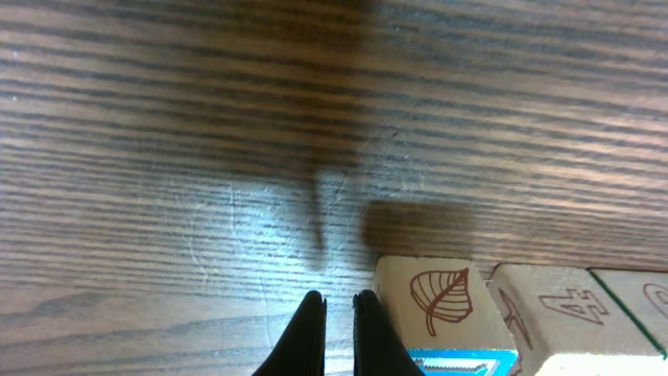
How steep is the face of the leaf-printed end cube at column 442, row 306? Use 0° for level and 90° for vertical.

89 degrees

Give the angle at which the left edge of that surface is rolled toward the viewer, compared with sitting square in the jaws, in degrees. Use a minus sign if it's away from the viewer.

1

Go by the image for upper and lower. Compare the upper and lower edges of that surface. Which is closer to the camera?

The lower edge

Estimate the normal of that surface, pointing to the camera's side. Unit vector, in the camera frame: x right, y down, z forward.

x=0.02, y=-0.86, z=-0.51

